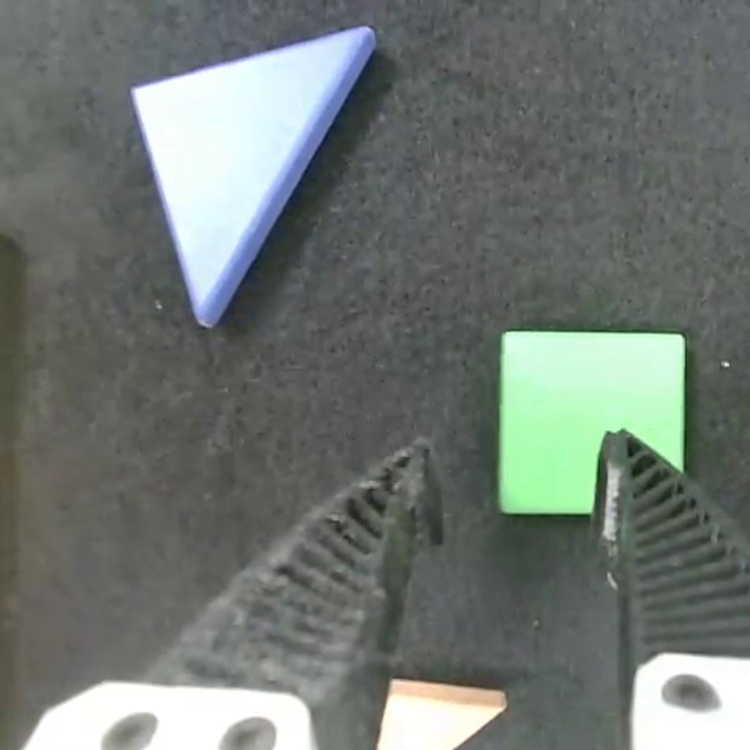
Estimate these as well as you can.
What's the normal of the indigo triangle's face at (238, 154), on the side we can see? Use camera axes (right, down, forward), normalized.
(-0.11, 0.00, -0.99)

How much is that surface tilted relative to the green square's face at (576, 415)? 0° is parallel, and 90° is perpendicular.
2°.

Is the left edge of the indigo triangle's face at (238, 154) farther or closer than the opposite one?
Farther.

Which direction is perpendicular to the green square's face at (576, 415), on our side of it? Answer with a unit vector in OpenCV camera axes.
(-0.14, -0.03, -0.99)

